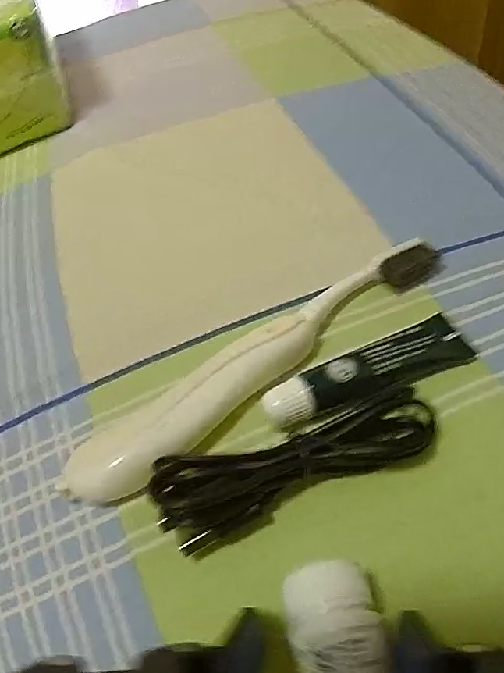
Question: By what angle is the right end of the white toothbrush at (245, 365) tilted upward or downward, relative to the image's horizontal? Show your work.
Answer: Ends: right (431, 241); left (68, 501)
Result: up by 36°

